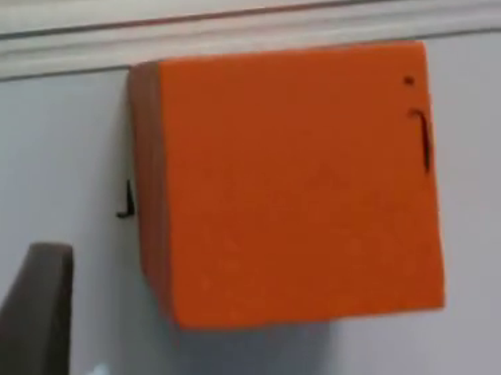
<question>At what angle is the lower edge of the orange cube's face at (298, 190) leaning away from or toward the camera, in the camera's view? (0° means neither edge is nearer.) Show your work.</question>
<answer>Normal (right, down, forward): x=0.25, y=0.03, z=-0.97
Result: Away by 2°.</answer>
